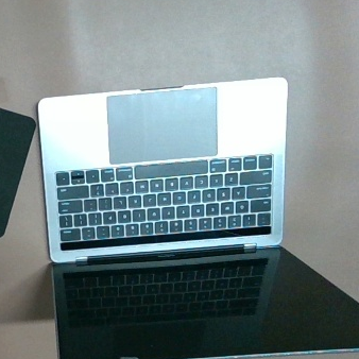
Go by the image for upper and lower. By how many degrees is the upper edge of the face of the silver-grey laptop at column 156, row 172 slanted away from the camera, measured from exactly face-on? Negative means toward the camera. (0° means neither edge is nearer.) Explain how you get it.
Normal (right, down, forward): (0.32, 0.12, -0.94)
Result: -6

